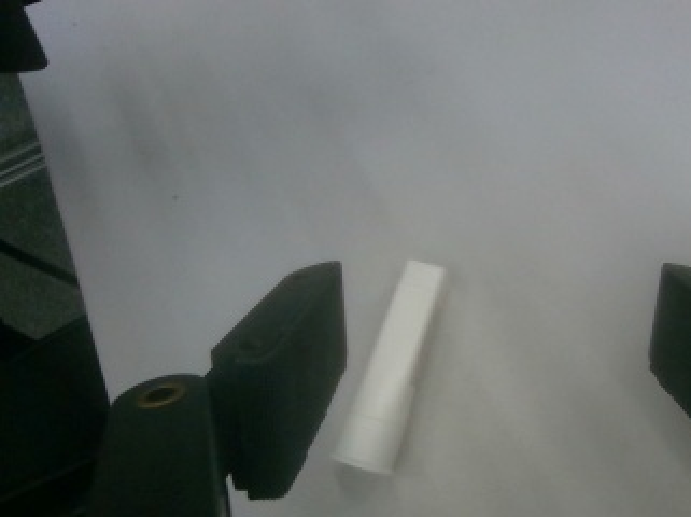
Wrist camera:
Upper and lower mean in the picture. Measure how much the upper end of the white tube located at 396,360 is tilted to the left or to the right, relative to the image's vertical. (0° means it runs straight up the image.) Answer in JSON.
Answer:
{"direction": "right", "degrees": 17}
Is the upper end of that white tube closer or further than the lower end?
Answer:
further
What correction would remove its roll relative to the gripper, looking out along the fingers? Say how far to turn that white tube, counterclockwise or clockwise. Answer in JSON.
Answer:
{"turn": "CCW", "degrees": 19}
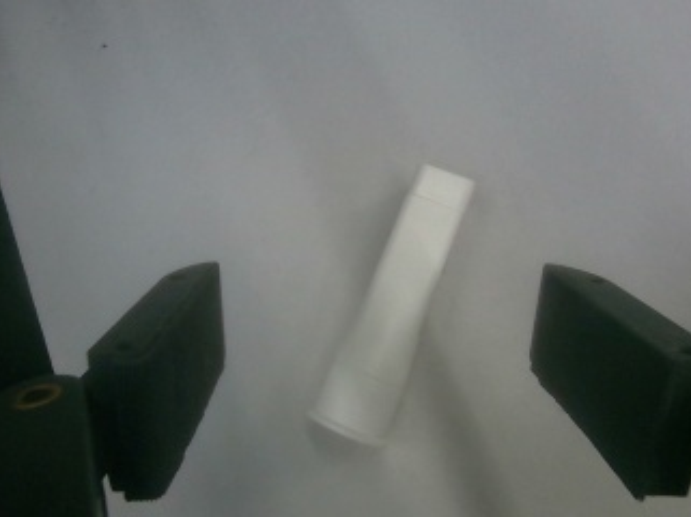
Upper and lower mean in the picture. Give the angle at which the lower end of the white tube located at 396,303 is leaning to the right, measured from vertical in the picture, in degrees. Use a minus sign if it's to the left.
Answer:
-20
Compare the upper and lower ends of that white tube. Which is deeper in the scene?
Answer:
upper
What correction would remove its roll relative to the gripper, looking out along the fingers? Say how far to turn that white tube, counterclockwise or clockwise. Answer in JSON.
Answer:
{"turn": "CCW", "degrees": 24}
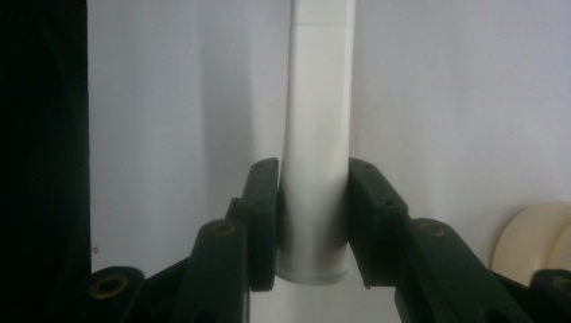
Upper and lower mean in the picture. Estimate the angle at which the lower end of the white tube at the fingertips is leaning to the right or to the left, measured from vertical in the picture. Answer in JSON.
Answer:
{"direction": "left", "degrees": 4}
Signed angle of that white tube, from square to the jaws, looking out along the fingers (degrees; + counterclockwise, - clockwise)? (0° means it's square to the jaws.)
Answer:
-4
